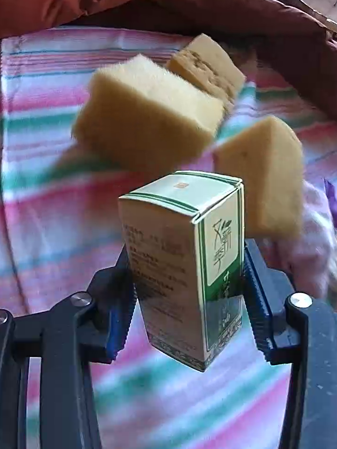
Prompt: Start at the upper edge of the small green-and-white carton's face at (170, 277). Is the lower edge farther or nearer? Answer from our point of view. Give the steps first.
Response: Normal (right, down, forward): [-0.55, 0.43, -0.72]
Result: Farther.

